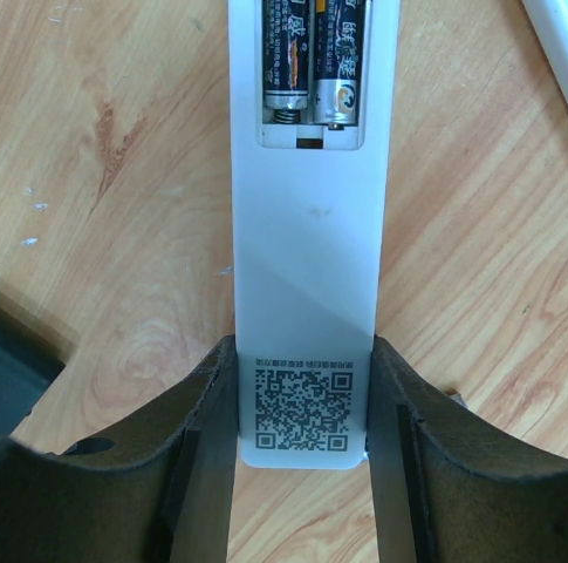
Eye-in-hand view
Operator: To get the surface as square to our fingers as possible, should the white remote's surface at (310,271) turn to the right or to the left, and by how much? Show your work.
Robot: Normal (right, down, forward): x=-0.06, y=0.33, z=-0.94
Fingers: x=0.04, y=-0.77, z=0.63
Result: turn it 1 degree to the right
